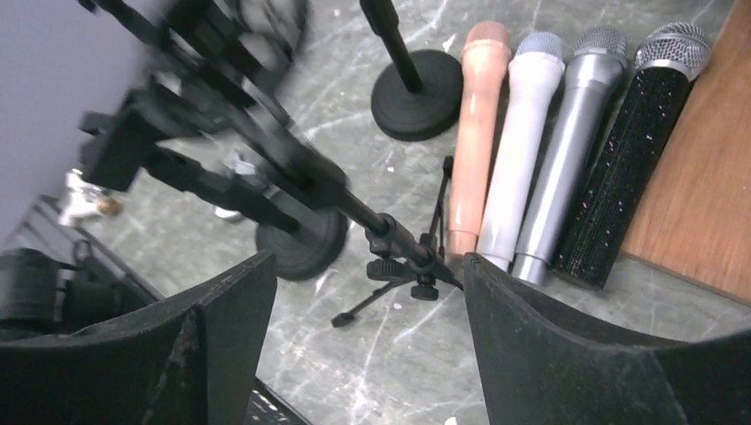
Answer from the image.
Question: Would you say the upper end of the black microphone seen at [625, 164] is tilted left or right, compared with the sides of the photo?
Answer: right

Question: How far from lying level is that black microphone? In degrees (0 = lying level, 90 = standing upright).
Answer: 3°

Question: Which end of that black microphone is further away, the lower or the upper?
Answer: upper

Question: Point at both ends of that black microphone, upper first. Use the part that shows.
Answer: [685, 22] and [574, 283]

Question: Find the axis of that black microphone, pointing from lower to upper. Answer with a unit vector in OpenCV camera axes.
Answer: (0.44, -0.90, 0.07)

